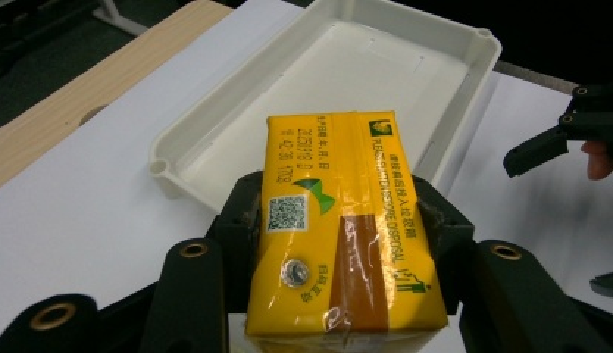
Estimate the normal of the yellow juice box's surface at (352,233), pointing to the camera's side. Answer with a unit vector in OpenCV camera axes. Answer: (0.07, -0.61, -0.79)
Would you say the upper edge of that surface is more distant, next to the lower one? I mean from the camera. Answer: yes
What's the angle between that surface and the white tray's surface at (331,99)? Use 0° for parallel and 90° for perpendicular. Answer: 6 degrees
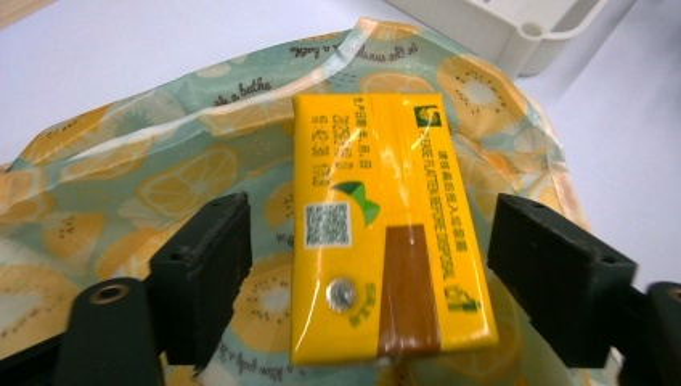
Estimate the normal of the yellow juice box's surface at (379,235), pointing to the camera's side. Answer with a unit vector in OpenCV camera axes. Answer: (0.02, -0.41, -0.91)
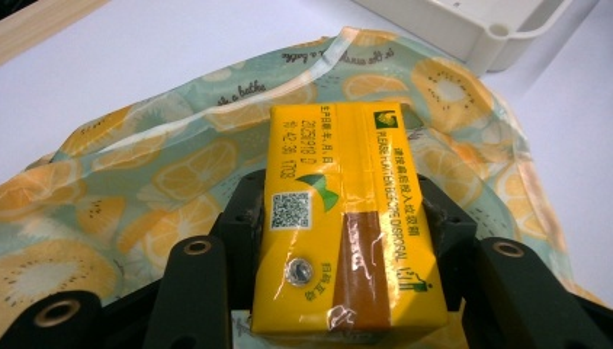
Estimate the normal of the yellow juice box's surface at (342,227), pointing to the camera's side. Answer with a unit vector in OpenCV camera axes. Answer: (0.00, -0.53, -0.85)
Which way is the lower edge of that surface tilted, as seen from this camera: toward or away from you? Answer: toward me
